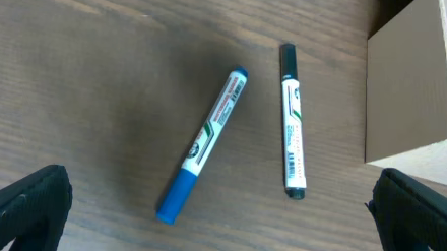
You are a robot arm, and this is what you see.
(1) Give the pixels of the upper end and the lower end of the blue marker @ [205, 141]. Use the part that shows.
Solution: [243, 68] and [163, 221]
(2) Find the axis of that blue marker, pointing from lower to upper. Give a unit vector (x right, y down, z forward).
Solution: (0.43, -0.85, 0.30)
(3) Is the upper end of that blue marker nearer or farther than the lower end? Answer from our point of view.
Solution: farther
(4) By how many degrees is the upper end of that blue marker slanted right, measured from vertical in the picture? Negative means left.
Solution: 27
